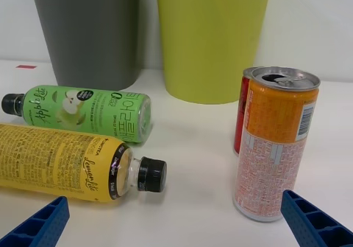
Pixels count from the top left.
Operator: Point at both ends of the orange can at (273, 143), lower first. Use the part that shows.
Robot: (257, 220) and (289, 68)
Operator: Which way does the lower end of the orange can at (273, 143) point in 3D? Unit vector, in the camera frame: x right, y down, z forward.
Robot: x=-0.03, y=0.88, z=0.47
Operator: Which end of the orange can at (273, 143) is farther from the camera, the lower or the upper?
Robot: lower
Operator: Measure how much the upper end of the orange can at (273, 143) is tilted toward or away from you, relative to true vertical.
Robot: away by 1°
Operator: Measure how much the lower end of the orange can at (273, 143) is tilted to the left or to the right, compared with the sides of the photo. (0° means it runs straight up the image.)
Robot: left by 12°
